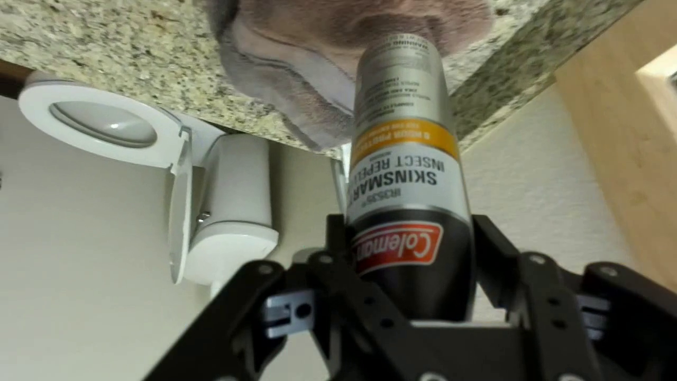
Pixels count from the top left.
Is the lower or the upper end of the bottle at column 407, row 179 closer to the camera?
lower
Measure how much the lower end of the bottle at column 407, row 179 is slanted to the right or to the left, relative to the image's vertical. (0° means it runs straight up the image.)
4° right
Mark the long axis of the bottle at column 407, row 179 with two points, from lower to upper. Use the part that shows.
column 418, row 323 and column 396, row 34
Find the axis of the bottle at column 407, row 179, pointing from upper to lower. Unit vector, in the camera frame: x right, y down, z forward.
(-0.04, 0.82, -0.57)
